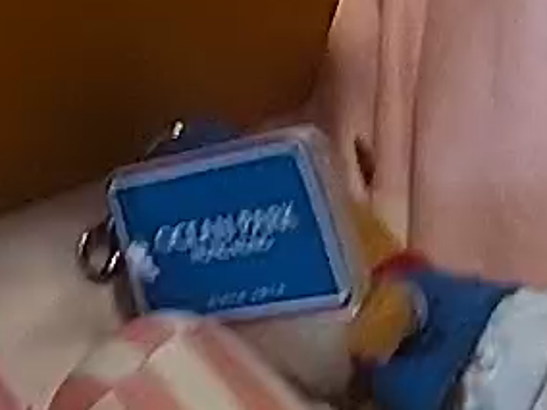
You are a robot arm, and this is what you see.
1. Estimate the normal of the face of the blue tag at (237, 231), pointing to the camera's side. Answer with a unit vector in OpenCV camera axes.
(-0.51, 0.32, -0.80)
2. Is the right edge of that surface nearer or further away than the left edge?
Nearer
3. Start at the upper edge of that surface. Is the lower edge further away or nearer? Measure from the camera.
Further away
